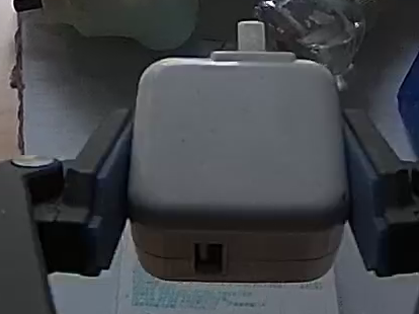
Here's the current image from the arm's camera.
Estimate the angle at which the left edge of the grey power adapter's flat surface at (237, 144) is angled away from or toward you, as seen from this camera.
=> toward me by 2 degrees
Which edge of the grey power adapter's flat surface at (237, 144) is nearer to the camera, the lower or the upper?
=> the lower edge
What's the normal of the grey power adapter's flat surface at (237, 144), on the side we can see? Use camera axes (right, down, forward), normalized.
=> x=0.00, y=-0.57, z=-0.82
